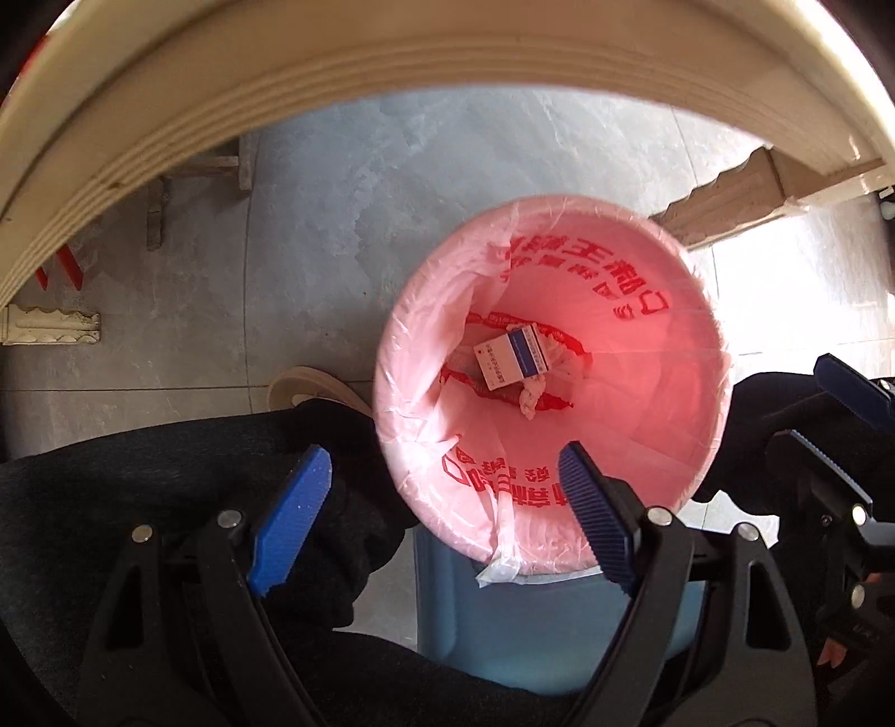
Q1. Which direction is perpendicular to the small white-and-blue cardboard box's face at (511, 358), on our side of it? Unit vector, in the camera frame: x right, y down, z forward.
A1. (-0.45, 0.19, -0.87)

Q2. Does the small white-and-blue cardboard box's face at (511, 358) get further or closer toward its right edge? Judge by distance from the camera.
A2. closer

